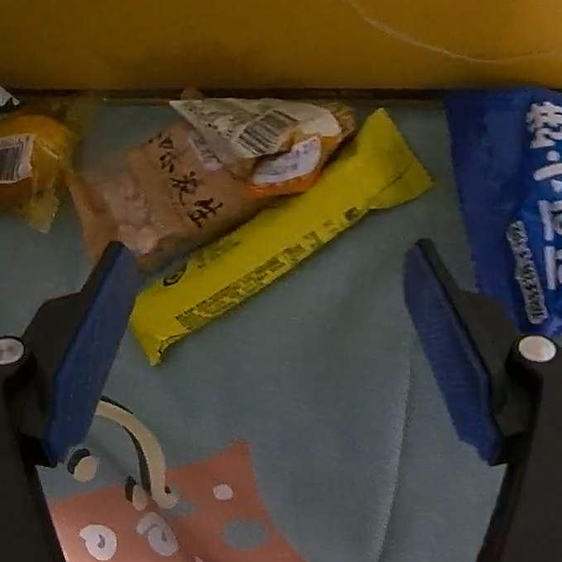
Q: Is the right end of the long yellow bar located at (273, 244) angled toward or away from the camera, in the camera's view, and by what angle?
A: 6° toward
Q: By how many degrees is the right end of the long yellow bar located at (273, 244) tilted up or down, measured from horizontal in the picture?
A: 34° up
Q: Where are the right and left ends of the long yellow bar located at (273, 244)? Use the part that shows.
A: (412, 145) and (130, 336)
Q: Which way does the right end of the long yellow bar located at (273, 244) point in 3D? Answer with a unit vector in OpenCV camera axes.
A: x=0.82, y=-0.56, z=-0.12
